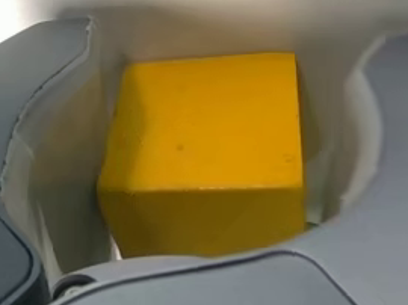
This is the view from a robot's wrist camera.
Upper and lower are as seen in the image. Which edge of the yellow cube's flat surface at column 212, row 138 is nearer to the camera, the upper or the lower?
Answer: lower
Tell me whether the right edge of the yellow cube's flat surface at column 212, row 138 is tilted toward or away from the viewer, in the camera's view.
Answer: toward
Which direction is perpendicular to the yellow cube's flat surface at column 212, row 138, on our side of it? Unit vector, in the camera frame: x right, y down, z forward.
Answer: [-0.12, -0.63, -0.76]
